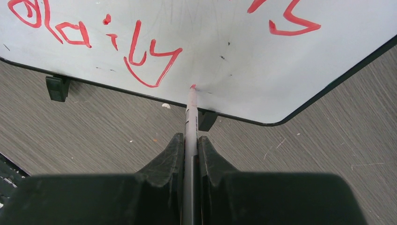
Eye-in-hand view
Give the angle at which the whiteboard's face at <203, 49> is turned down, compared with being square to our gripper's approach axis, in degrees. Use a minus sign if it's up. 10
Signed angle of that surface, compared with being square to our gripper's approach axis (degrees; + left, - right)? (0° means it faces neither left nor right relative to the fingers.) 9
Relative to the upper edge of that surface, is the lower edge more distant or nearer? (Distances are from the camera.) more distant
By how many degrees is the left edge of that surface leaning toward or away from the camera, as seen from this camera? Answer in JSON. {"direction": "away", "degrees": 10}
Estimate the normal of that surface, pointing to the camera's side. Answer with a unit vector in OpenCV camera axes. x=-0.15, y=0.85, z=-0.50
